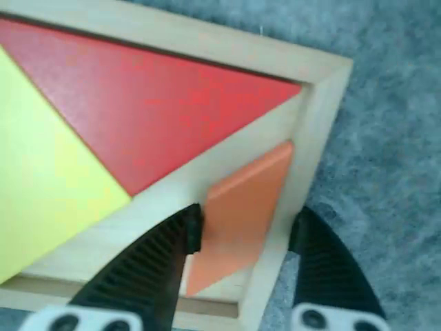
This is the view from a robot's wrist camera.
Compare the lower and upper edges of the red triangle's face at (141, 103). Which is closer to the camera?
the upper edge

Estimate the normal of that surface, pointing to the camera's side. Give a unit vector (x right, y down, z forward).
x=-0.04, y=0.38, z=-0.92

